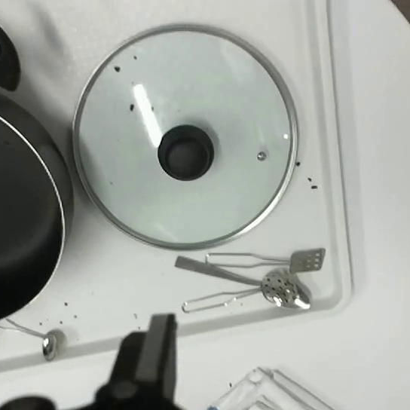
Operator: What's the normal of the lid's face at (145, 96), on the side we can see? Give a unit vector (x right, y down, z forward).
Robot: (0.00, 0.31, -0.95)
